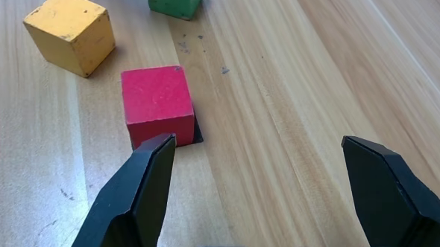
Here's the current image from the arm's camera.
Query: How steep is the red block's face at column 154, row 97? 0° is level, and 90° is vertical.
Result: 0 degrees
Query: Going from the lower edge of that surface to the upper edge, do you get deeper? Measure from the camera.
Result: yes
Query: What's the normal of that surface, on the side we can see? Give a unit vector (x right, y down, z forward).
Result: [0.09, -0.51, -0.86]
